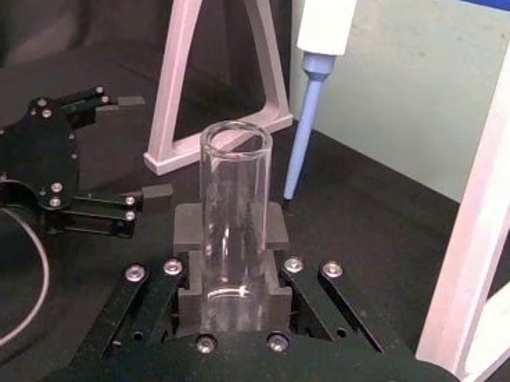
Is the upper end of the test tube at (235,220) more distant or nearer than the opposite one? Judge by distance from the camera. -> Nearer.
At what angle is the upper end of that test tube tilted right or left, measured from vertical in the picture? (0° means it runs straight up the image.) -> Left by 1 degree.
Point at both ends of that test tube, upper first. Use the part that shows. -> (232,120) and (237,331)
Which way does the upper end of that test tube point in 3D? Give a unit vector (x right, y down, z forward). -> [0.00, -0.92, -0.40]
